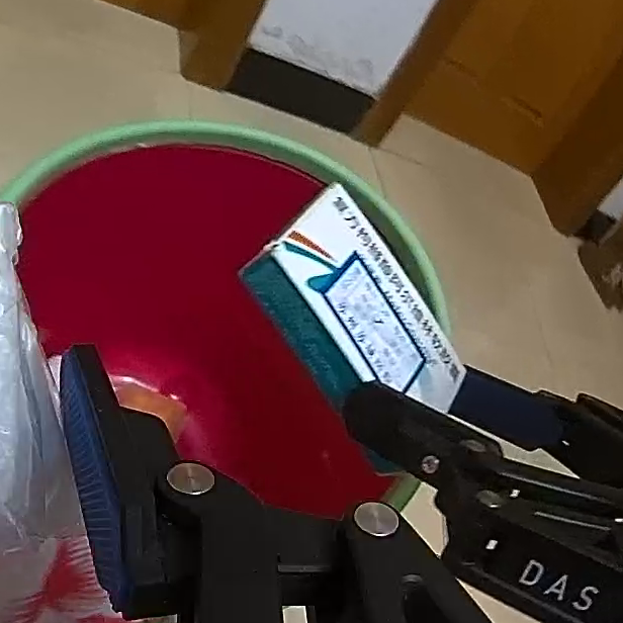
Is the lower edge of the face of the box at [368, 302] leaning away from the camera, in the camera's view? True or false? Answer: false
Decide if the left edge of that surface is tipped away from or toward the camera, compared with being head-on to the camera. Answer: toward
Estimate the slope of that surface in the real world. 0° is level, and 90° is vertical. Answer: 14°
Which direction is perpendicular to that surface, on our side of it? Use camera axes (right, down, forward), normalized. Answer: (0.64, -0.29, -0.71)
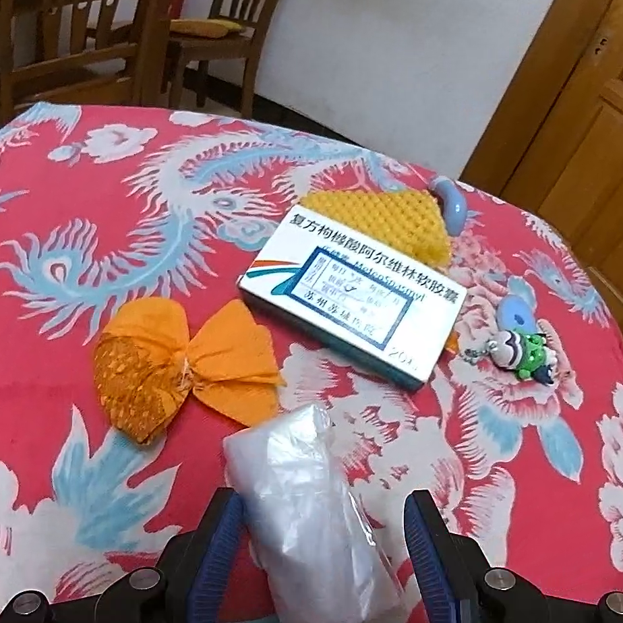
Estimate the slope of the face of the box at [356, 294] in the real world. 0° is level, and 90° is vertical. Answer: 27°
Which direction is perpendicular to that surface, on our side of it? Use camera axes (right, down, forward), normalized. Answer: (0.01, -0.37, -0.93)
